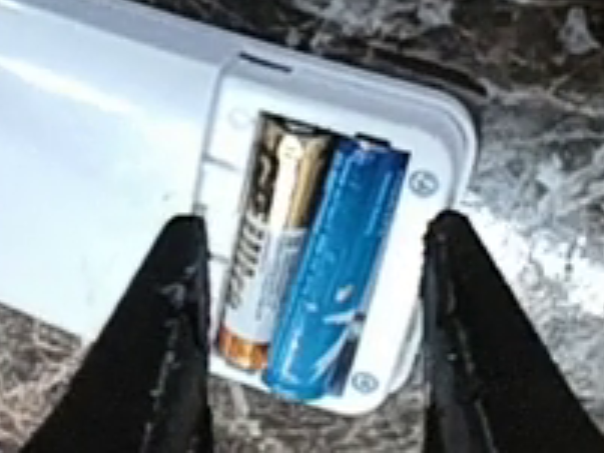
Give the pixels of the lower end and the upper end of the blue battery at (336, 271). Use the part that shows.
(296, 399) and (375, 142)
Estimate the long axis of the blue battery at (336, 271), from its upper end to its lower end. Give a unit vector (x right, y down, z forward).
x=-0.25, y=0.89, z=0.38
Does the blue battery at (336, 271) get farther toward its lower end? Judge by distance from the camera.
yes
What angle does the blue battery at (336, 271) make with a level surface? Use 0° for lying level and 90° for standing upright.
8 degrees
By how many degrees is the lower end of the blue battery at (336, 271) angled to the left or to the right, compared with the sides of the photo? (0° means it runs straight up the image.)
17 degrees left
